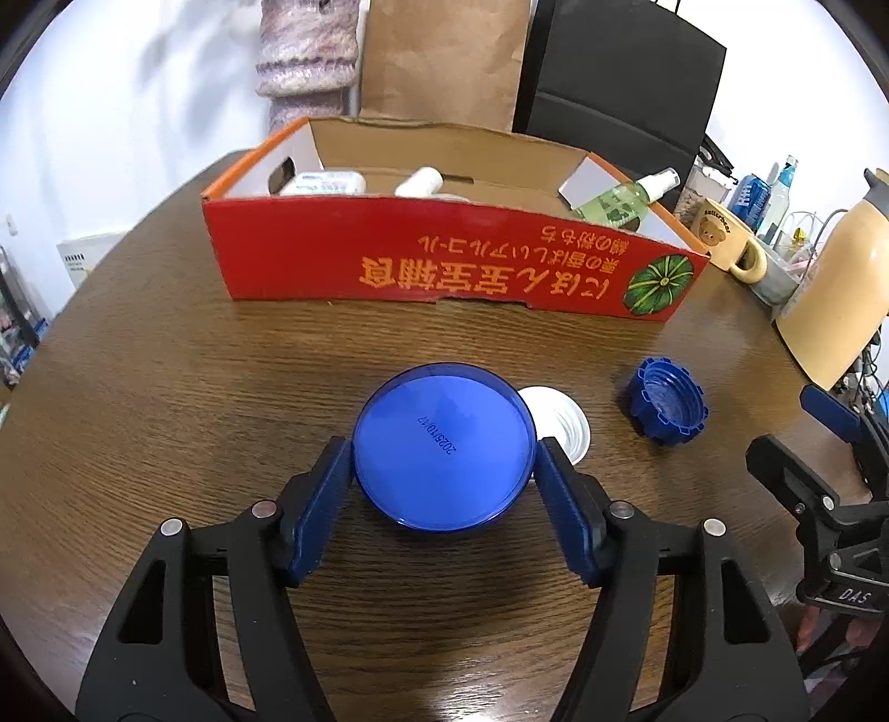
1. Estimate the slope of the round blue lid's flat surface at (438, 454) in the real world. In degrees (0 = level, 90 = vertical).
11°
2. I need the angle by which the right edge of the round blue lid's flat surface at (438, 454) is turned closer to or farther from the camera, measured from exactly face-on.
1° closer to the camera
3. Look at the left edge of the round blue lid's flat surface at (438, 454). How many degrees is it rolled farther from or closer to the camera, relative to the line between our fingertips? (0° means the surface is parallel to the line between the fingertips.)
1° farther from the camera
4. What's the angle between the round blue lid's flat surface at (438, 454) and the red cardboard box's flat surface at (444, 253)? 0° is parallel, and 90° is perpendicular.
88°
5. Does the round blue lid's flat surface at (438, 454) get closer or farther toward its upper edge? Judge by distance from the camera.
farther
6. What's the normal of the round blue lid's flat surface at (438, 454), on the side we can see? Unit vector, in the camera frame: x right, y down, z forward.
[0.00, -0.56, -0.83]
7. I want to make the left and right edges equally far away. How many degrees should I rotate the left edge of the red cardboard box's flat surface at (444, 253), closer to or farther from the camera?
turn it 6° farther from the camera
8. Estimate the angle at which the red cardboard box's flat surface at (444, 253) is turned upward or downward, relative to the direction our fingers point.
37° downward
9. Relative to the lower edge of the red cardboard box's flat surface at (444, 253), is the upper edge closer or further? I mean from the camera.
closer
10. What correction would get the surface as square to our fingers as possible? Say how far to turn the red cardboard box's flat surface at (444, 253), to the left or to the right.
turn it 6° to the left
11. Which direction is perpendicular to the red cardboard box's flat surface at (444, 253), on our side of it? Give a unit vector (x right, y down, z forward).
[0.09, 0.81, -0.58]
